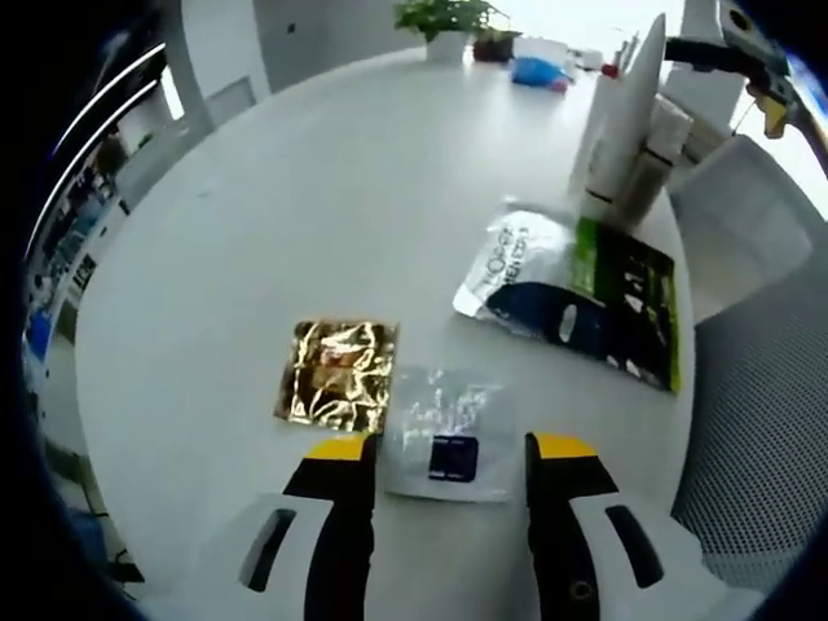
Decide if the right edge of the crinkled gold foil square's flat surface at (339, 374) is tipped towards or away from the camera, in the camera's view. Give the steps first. Normal (right, down, forward): (-0.10, -0.50, -0.86)
Result: towards
